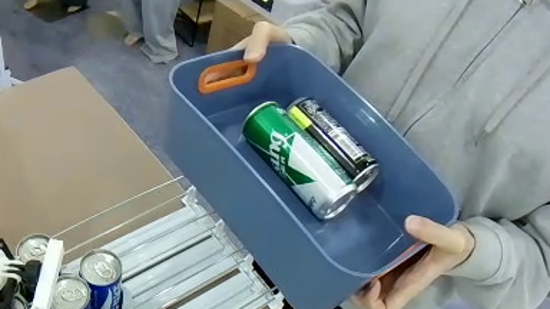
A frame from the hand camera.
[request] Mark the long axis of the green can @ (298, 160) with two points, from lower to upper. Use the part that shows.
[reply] (343, 210) and (251, 111)
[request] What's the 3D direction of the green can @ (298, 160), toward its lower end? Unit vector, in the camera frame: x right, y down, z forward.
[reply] [0.64, 0.70, -0.33]
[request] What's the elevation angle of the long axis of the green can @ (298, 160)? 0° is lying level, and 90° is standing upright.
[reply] 4 degrees
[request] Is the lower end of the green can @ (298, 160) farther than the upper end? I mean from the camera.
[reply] no
